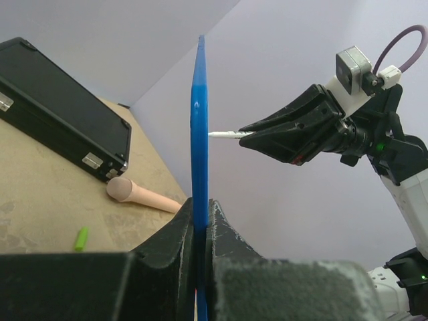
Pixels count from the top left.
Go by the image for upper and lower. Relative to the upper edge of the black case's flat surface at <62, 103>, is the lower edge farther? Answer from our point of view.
no

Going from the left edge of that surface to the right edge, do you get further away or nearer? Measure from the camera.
further away

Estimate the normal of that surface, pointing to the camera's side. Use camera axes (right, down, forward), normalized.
x=0.76, y=-0.62, z=-0.21

